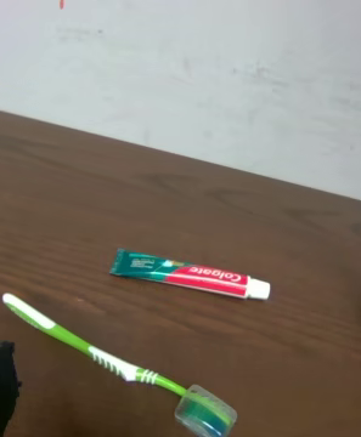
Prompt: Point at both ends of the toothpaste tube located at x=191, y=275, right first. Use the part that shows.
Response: x=269, y=290 and x=112, y=260

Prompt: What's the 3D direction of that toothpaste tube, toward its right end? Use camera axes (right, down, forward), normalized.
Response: x=0.98, y=0.19, z=0.01

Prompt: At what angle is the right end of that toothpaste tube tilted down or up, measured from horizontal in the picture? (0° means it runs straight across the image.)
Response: Down by 11°

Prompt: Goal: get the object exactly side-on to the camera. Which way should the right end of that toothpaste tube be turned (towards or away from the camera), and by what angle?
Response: Turn it towards the camera by 4°

